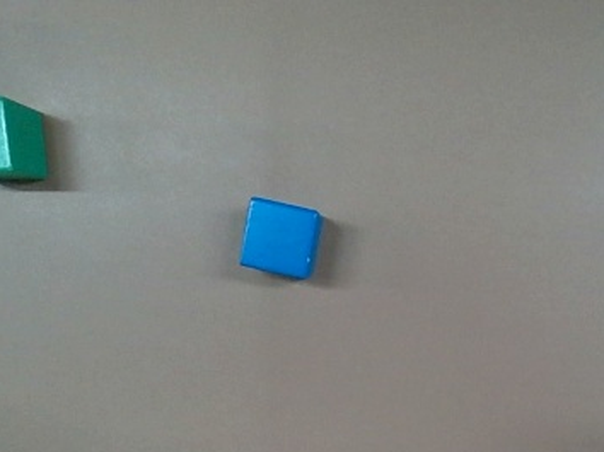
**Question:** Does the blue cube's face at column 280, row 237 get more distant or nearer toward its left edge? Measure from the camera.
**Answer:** more distant

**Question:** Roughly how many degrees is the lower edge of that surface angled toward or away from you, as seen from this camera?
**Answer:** 3 degrees toward

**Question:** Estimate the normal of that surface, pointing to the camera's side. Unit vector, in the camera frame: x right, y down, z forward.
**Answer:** [-0.13, -0.07, -0.99]

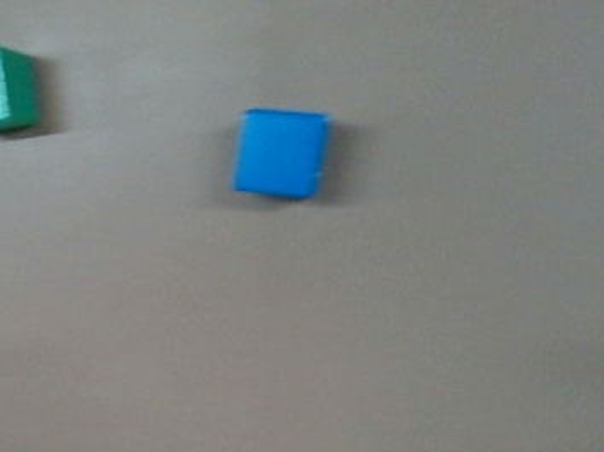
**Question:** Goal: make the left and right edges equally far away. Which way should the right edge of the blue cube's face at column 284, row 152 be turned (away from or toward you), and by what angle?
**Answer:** turn it 7 degrees away from me

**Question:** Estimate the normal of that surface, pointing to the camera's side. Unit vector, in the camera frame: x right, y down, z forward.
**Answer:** [-0.09, 0.05, -0.99]

